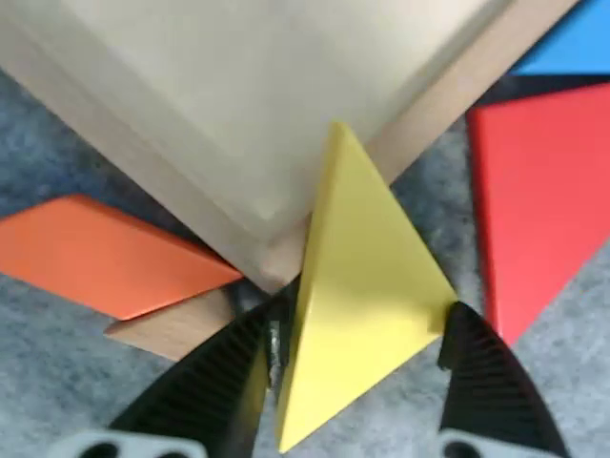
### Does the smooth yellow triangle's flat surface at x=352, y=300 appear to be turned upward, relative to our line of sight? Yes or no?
no

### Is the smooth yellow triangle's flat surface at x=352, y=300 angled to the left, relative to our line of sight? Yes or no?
no

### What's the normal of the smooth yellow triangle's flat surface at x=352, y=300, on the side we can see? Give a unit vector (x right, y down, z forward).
[0.14, 0.42, -0.89]

